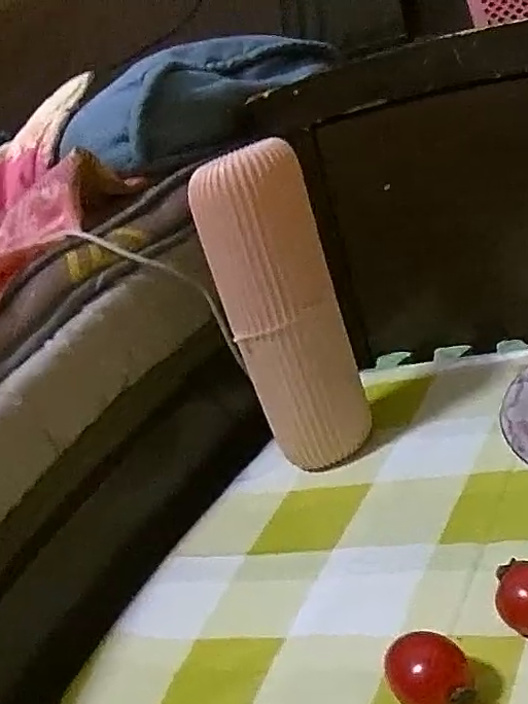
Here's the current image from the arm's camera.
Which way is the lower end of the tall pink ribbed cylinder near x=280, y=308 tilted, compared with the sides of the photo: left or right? right
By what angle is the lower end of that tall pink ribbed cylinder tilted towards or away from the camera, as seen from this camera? away by 16°
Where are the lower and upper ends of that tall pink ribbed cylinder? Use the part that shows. x=335, y=467 and x=235, y=150
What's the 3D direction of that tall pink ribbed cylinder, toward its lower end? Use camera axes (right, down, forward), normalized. (0.36, 0.88, 0.31)
